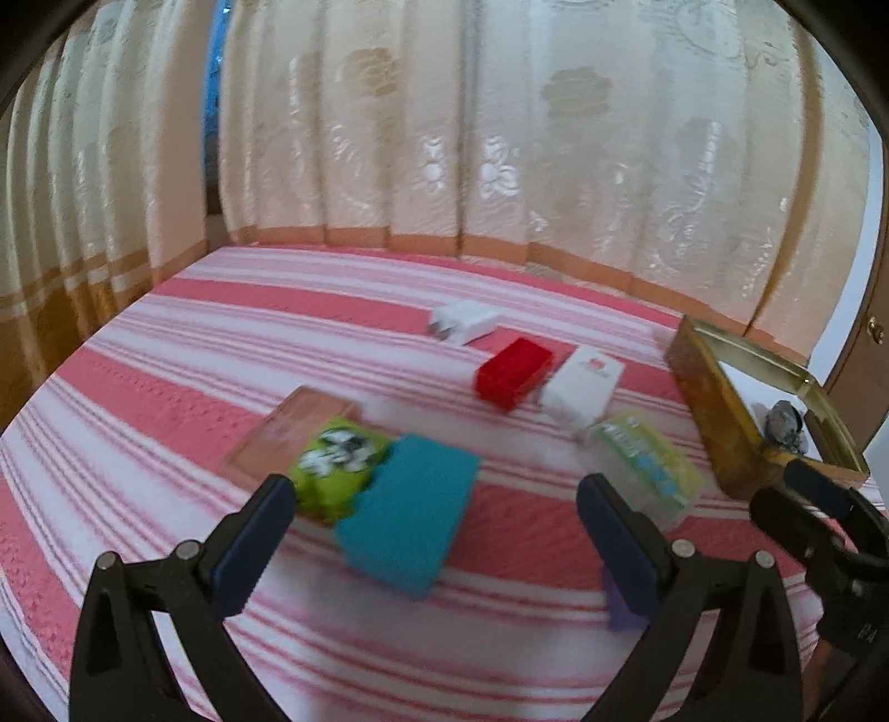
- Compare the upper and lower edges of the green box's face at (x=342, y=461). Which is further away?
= the upper edge
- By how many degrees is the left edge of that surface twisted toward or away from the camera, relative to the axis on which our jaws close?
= 5° toward the camera
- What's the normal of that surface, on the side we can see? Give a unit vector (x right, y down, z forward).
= (0.12, -0.79, -0.60)
